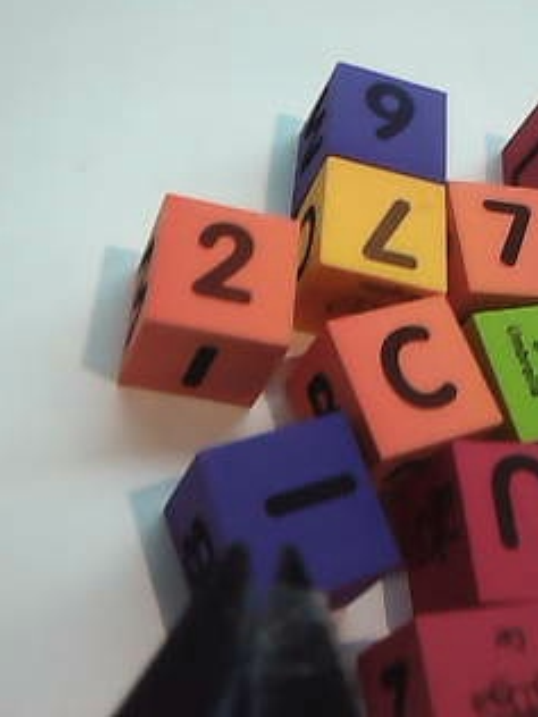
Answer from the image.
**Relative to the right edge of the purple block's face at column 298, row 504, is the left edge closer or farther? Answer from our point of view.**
Closer.

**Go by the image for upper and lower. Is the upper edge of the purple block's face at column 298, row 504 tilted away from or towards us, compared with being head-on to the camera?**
Away from us.

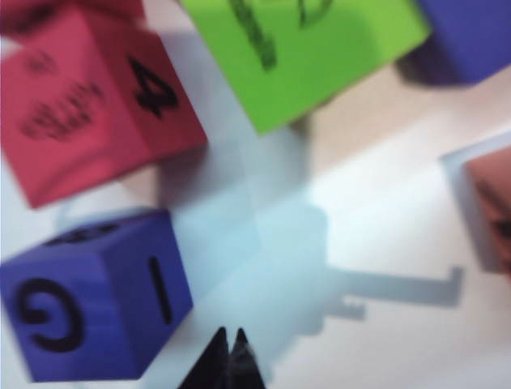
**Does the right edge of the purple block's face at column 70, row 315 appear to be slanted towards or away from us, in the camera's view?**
Towards us.

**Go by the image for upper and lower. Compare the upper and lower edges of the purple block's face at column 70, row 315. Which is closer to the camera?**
The upper edge.

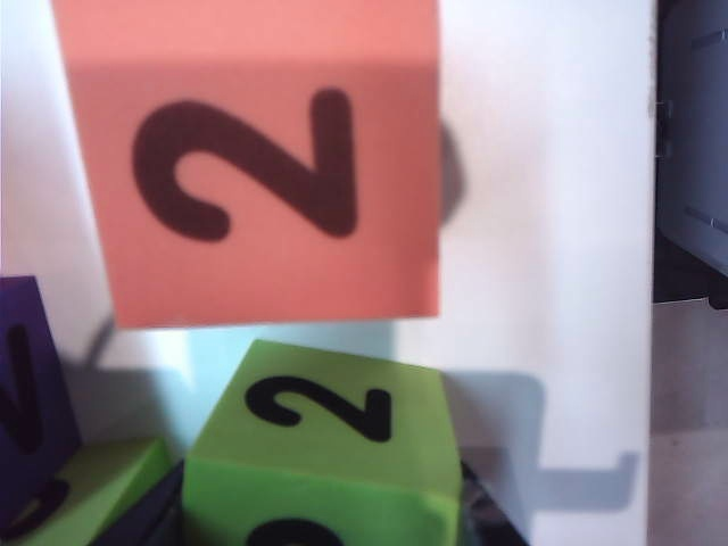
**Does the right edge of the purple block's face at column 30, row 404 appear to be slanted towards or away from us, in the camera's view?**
Away from us.

